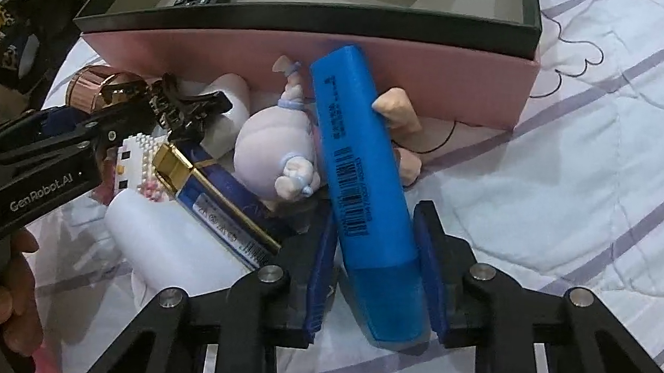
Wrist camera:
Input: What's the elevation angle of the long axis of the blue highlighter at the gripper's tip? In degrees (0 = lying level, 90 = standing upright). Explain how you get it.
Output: Ends: upper column 335, row 47; lower column 399, row 343
Axis, lower to upper (right, down, forward): x=-0.18, y=-0.97, z=0.14
Up: x=-0.24, y=-0.31, z=-0.92
Result: 13 degrees.
